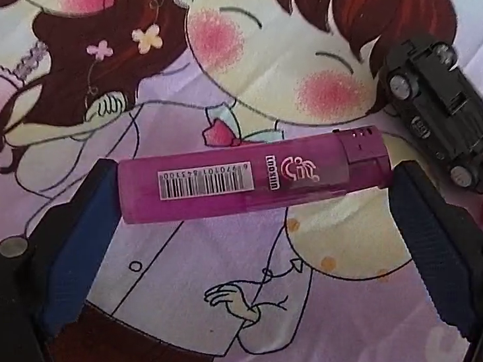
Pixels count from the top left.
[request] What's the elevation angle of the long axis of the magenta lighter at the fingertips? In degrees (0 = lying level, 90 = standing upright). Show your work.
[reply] Ends: right (388, 154); left (119, 196)
Axis, left to right (right, down, forward): (0.98, -0.15, 0.09)
Up: (0.10, -0.26, -0.96)
Result: 3 deg
